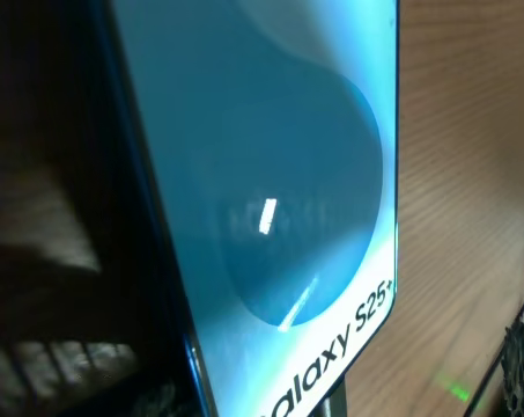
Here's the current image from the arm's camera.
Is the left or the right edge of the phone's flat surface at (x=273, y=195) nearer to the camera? the left edge
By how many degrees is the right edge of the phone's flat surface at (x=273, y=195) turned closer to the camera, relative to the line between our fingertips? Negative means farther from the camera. -52
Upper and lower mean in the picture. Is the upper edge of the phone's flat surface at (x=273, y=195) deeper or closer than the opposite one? closer
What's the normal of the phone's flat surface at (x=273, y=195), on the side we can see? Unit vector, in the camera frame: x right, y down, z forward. x=0.59, y=0.19, z=-0.79
